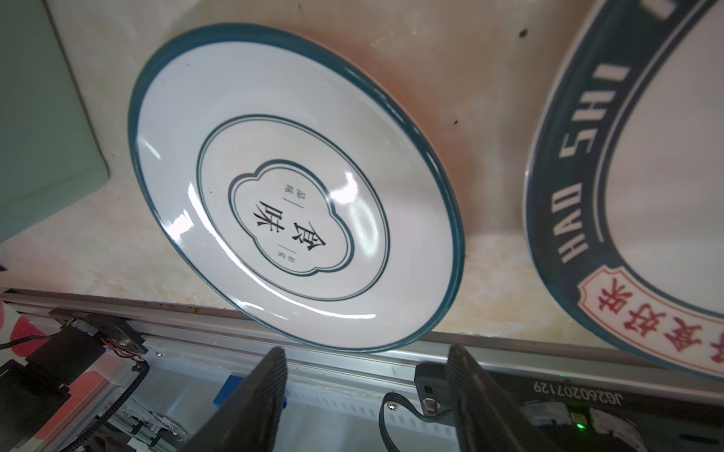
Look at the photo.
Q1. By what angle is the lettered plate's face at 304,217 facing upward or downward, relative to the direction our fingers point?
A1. 10° downward

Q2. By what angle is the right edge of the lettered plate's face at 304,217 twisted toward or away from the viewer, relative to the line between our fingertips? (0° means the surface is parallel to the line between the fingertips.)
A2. 17° toward the viewer

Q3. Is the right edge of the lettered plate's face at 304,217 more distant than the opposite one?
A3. No

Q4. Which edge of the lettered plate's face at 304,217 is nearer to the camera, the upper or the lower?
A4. The upper edge

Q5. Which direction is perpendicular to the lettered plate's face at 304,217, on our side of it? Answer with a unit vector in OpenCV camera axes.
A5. (-0.29, 0.60, -0.74)

